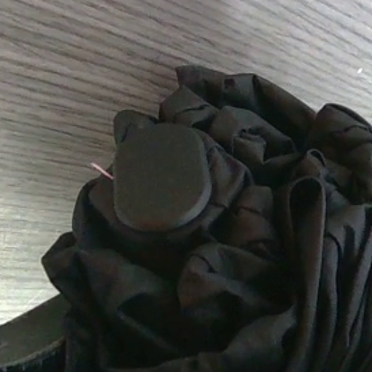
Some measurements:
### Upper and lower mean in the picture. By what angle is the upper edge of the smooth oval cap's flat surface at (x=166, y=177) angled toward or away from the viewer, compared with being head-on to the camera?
away from the viewer by 35 degrees

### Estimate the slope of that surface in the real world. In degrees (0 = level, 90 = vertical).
81 degrees

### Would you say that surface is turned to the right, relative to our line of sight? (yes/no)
no

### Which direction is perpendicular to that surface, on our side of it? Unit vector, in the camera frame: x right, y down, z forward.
(-0.09, -0.56, -0.82)

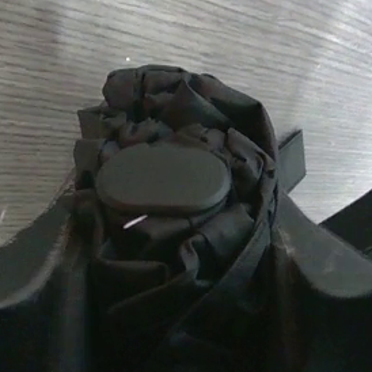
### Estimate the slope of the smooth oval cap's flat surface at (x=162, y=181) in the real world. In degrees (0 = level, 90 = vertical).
78 degrees

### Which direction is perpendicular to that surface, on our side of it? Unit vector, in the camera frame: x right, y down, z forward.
(-0.07, -0.60, -0.80)

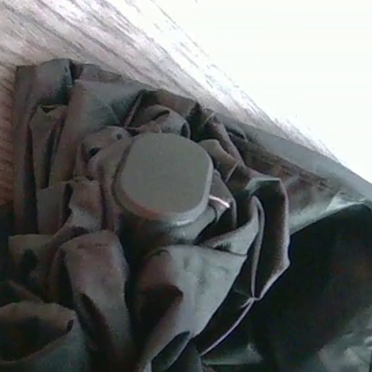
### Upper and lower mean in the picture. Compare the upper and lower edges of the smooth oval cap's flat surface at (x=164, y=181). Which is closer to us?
the lower edge

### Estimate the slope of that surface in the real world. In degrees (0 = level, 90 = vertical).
72 degrees

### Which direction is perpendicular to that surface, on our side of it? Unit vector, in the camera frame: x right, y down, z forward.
(0.13, -0.56, -0.82)

